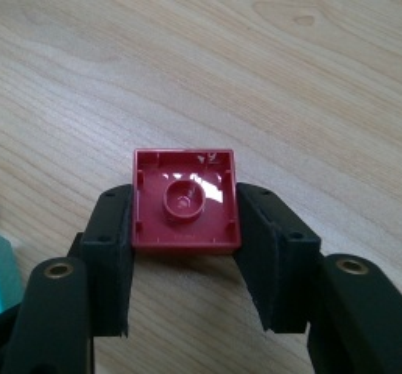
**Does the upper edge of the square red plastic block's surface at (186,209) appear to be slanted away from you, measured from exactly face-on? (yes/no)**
Yes.

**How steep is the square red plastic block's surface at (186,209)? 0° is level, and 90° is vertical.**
2°.

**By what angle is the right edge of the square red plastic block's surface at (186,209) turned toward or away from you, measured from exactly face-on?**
Away by 4°.

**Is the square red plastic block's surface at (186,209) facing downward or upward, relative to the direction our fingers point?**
Up.

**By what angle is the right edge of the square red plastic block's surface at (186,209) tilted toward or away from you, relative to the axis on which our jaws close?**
Toward by 2°.

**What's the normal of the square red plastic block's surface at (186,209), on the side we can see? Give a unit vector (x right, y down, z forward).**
x=0.10, y=-0.37, z=-0.92

